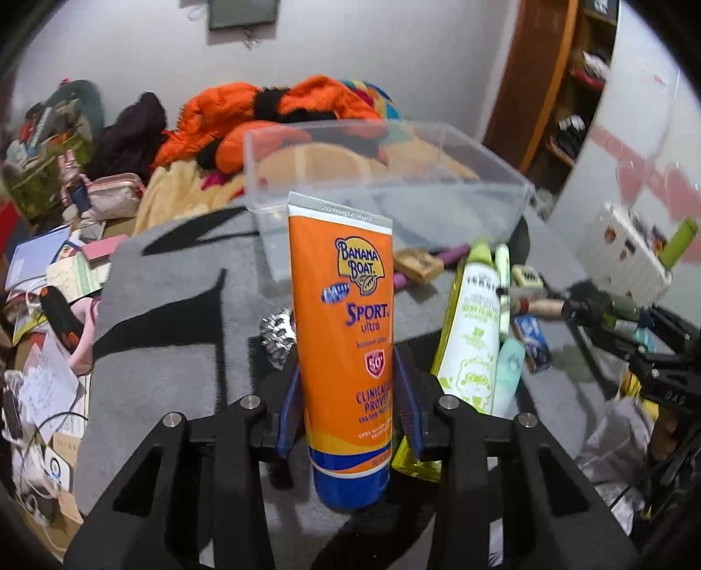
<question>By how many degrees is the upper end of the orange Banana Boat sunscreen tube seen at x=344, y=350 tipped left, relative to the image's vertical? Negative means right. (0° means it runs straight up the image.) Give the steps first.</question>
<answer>Ends: upper x=340, y=189; lower x=351, y=508
Result: 2</answer>
